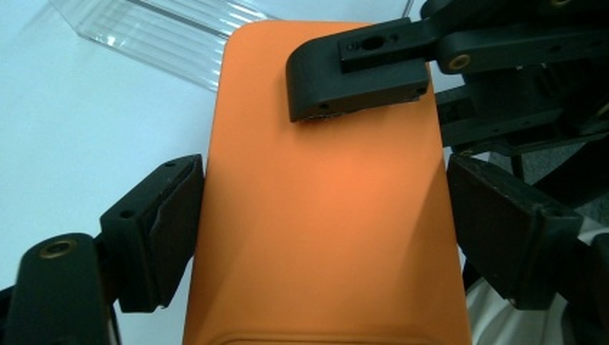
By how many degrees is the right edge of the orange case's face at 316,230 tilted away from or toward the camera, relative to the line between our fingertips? 1 deg away.
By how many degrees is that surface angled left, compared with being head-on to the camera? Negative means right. -3
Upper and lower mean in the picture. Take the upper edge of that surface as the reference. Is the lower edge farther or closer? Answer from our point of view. Closer.
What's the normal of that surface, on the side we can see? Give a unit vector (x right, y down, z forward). (0.02, -0.37, -0.93)
